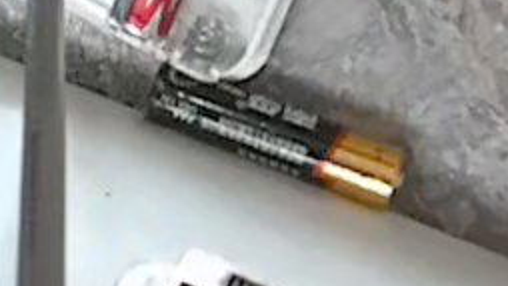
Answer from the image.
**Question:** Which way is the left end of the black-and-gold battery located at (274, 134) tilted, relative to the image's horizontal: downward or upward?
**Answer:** Up.

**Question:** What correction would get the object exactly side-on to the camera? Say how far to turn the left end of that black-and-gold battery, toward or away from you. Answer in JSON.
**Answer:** {"turn": "toward", "degrees": 8}

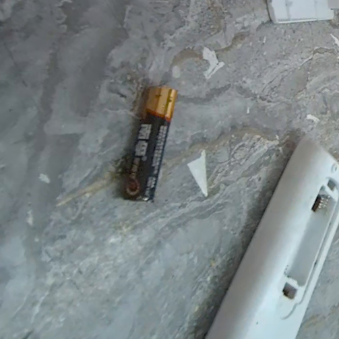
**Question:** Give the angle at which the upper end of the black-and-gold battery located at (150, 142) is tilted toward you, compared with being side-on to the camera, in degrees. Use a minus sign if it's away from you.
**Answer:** -5

